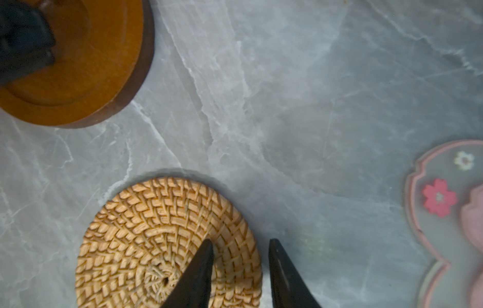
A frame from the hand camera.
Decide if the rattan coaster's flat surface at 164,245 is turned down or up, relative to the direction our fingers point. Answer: Up.
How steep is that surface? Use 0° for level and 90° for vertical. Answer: 1 deg.
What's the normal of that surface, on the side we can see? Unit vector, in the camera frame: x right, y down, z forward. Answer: [-0.05, -0.02, -1.00]
